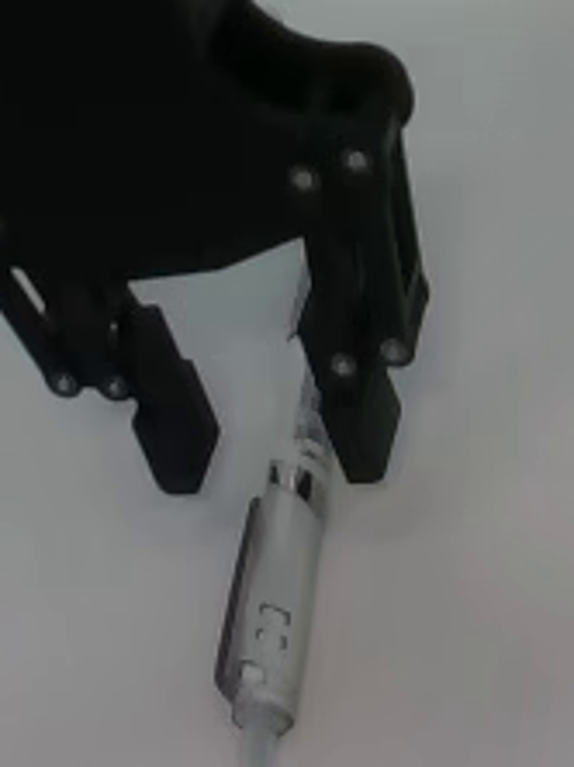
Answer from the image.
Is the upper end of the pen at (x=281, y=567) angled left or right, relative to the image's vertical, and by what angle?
Right by 12°.
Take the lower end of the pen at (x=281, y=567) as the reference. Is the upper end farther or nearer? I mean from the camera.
Farther.
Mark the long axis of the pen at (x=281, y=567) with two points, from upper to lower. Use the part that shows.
(x=319, y=380) and (x=241, y=763)
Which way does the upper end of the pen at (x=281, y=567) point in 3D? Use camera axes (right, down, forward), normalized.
x=0.18, y=-0.76, z=0.63
